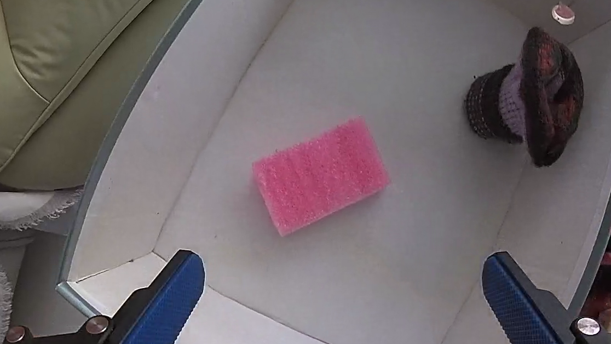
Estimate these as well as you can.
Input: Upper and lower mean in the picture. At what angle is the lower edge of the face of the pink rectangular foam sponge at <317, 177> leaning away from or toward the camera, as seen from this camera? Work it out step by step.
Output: Normal (right, down, forward): x=-0.01, y=-0.08, z=-1.00
Result: 3 degrees toward the camera
